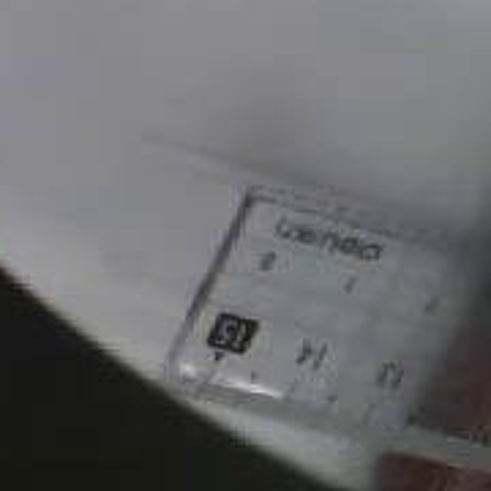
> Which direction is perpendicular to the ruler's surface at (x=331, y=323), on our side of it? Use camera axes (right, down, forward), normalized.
[0.32, 0.56, -0.76]
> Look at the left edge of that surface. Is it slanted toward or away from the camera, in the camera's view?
toward
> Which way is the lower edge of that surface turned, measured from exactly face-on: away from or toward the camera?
away
